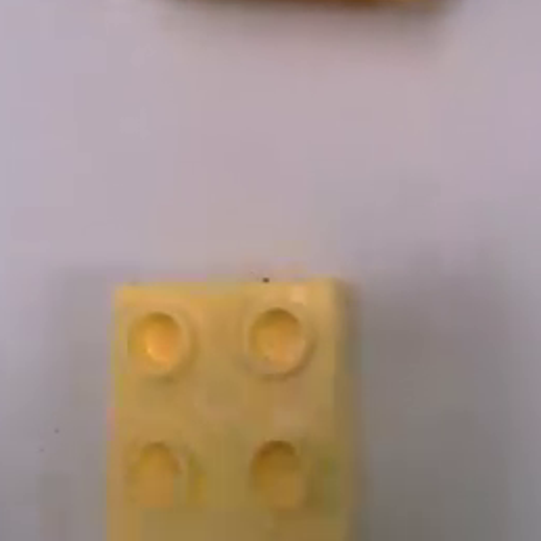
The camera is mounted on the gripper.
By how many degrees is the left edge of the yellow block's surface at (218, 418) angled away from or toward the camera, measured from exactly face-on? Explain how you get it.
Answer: Normal (right, down, forward): x=-0.15, y=-0.07, z=-0.99
Result: Away from the camera by 12 degrees.
